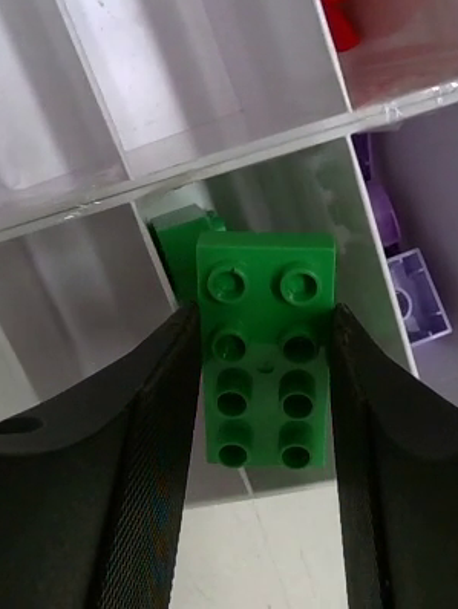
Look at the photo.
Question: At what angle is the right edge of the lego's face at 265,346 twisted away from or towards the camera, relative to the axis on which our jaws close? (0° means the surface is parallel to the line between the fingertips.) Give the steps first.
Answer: Normal (right, down, forward): (-0.12, 0.42, -0.90)
Line between the fingertips: (0.99, 0.01, -0.10)
Result: 1 degree towards

